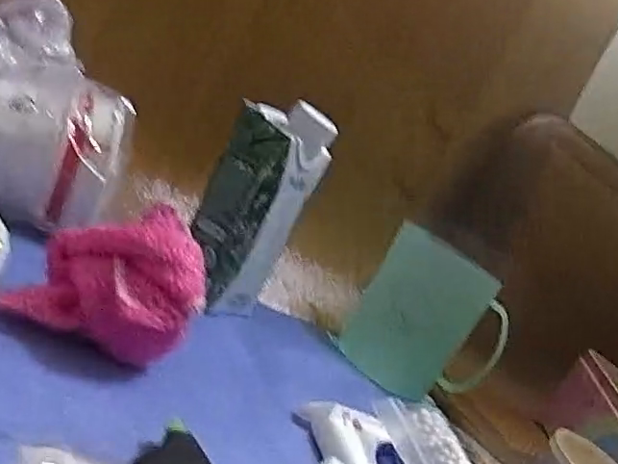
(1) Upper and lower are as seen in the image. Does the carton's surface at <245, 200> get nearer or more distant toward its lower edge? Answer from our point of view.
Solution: nearer
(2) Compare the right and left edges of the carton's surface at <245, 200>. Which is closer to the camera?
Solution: the right edge
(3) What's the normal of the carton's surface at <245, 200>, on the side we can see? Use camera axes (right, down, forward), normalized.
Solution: [-0.56, -0.16, -0.81]
